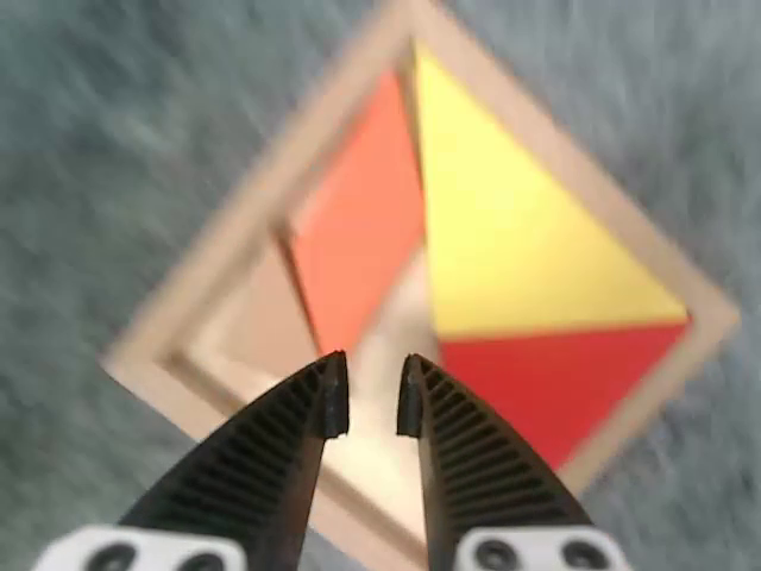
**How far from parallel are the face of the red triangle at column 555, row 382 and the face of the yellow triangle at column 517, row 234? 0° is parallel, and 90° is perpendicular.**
1°

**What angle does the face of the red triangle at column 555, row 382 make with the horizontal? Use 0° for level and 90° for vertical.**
1°

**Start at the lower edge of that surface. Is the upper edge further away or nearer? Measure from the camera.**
nearer

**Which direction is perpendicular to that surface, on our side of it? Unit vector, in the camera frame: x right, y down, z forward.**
(0.05, 0.16, -0.99)

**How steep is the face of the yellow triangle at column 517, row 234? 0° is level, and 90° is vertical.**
1°

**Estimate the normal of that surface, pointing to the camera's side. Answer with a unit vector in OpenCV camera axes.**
(0.06, 0.15, -0.99)

